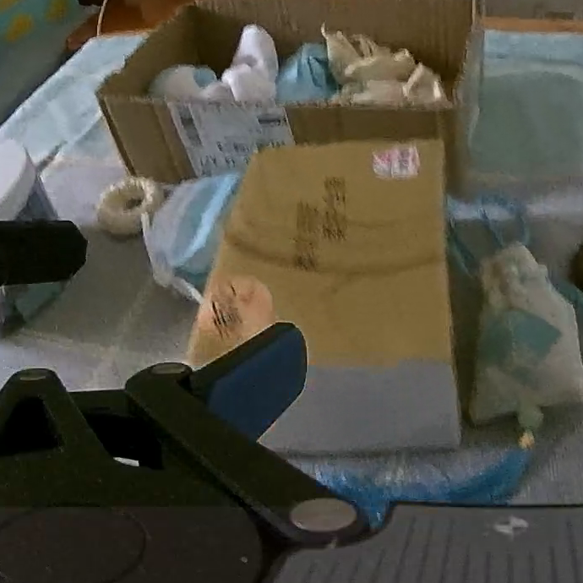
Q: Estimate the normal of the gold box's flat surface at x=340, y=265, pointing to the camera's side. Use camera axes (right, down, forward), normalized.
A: [-0.21, -0.67, -0.71]
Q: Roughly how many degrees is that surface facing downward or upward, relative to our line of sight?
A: 45° upward
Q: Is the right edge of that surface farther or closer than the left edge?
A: closer
